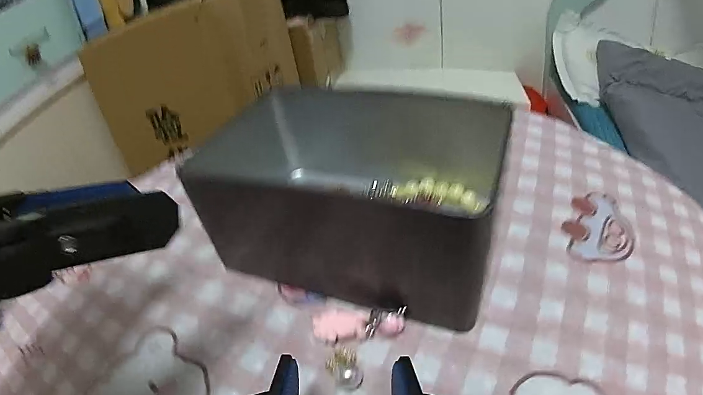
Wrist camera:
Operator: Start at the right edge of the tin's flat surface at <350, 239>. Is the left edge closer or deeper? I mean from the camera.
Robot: deeper
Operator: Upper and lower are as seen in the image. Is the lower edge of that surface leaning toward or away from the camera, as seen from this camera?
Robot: away from the camera
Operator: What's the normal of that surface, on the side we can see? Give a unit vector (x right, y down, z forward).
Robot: (-0.39, 0.60, -0.70)
